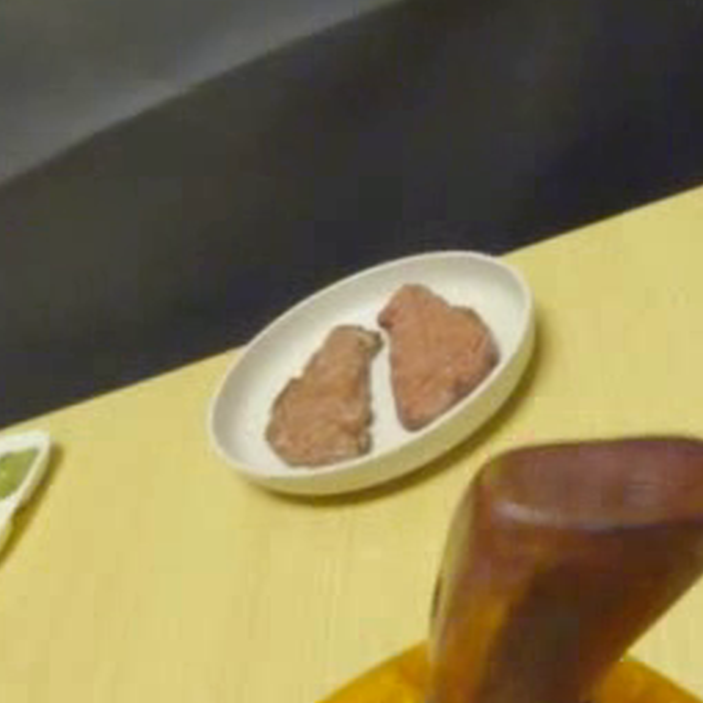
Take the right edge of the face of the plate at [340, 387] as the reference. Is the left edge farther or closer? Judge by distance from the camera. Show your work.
Normal (right, down, forward): (-0.48, -0.72, -0.50)
Result: farther

